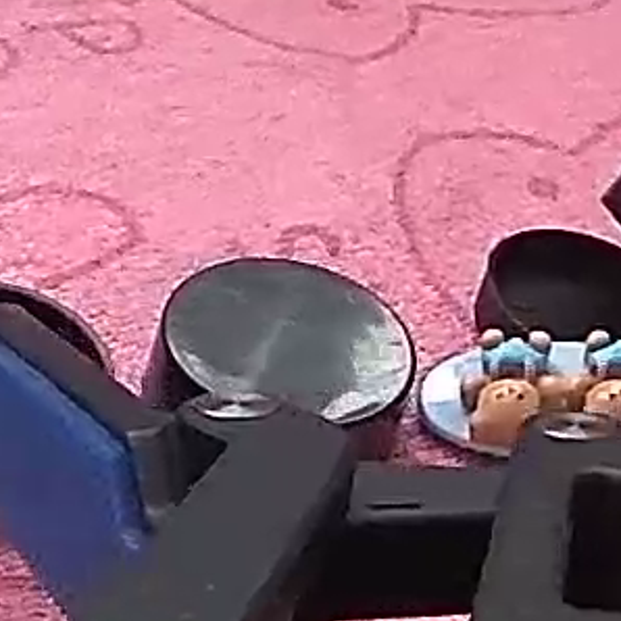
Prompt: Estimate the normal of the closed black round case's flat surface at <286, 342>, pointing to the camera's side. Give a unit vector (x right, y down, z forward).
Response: [0.21, -0.78, -0.59]

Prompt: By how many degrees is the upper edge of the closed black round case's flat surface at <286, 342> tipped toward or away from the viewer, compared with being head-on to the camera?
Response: 52 degrees away

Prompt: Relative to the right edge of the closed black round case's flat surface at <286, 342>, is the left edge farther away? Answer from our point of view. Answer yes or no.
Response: No

